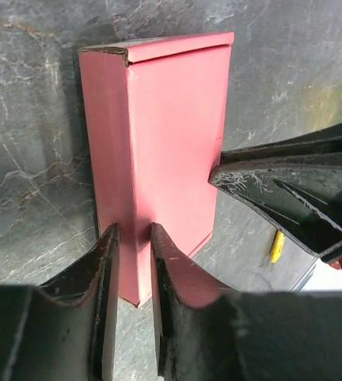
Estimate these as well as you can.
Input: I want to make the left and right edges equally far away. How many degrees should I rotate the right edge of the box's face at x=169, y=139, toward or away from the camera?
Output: turn it toward the camera by 56°
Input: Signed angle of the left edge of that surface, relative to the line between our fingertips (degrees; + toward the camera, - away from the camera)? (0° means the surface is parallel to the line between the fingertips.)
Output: 49
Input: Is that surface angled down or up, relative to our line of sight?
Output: down
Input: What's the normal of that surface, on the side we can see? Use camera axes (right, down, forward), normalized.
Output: (0.81, 0.31, -0.50)
